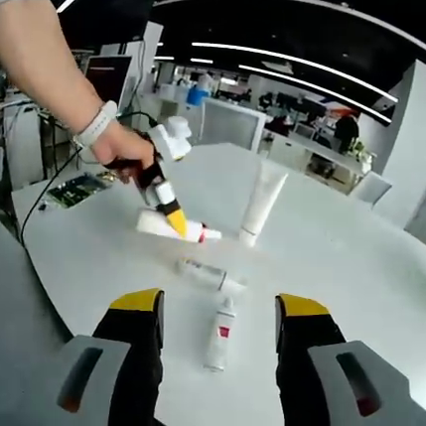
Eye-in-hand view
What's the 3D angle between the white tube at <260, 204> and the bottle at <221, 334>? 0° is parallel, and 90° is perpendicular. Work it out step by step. Ends: upper <276, 165>; lower <244, 243>
Axis, lower to upper (right, down, forward): [0.25, -0.82, -0.51]
Other ends: upper <228, 297>; lower <212, 370>
Other axis, lower to upper: [0.21, -0.50, 0.84]
Result: 88°
